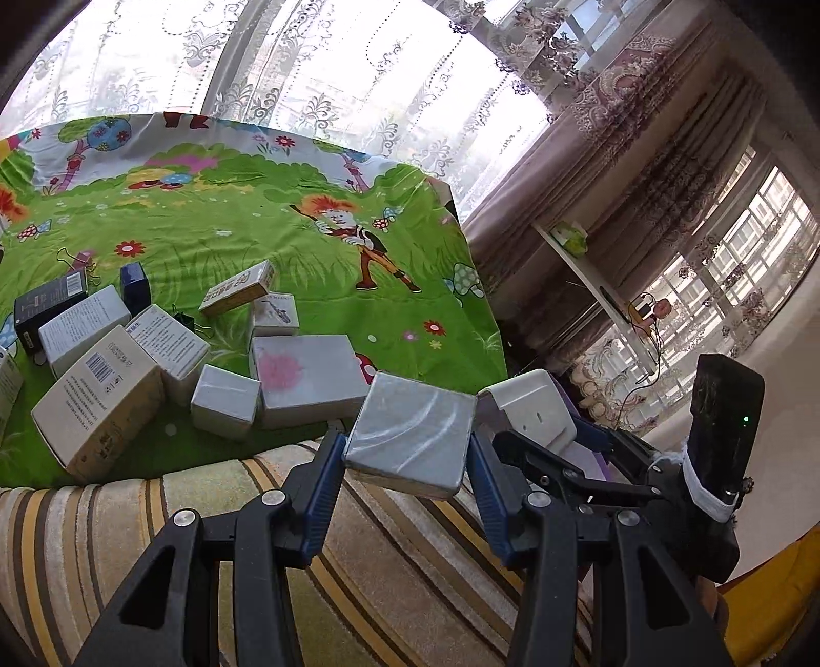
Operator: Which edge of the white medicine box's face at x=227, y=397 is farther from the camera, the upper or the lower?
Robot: upper
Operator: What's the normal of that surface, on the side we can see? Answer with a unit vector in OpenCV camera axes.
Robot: (0.52, -0.61, -0.60)
